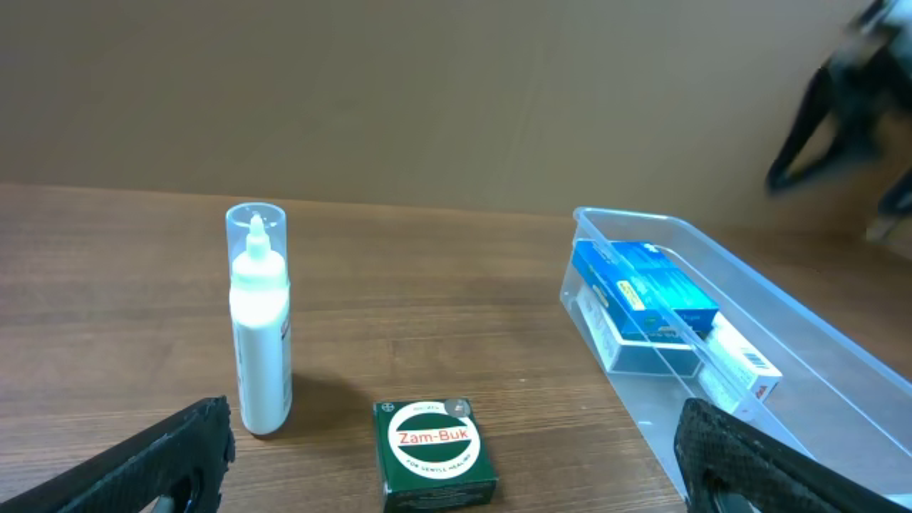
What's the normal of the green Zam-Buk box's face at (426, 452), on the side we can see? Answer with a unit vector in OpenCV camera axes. [0.19, -0.84, -0.50]
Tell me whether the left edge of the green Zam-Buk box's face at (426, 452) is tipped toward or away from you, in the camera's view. toward
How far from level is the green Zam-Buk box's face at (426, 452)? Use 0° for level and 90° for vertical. 2 degrees
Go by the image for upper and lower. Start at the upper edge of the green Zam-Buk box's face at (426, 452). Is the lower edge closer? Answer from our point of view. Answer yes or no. yes
